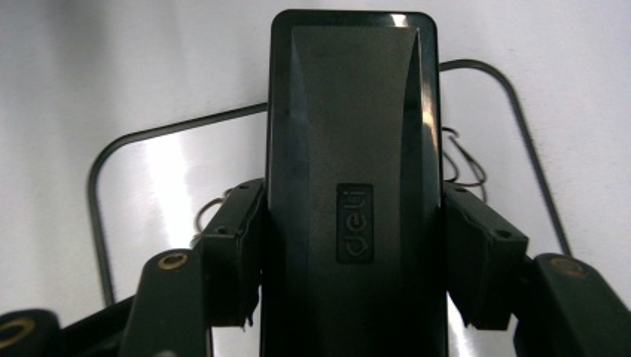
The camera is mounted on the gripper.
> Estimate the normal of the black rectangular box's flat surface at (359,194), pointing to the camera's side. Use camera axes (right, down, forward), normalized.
x=-0.01, y=-0.08, z=-1.00
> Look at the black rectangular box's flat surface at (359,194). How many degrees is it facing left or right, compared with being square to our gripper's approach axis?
left by 1°
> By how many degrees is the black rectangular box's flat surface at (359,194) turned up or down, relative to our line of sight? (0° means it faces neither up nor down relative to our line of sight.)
up by 2°
